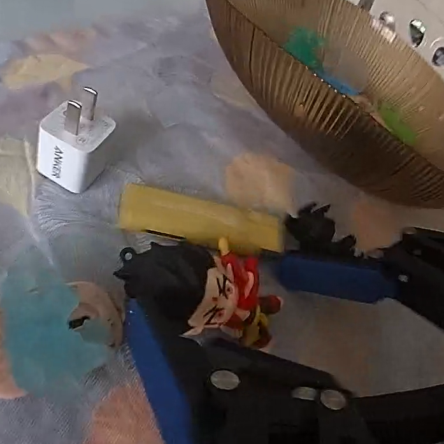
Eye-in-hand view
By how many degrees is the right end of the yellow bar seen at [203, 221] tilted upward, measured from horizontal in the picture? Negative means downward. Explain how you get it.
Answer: Ends: right [286, 241]; left [119, 202]
Result: -13
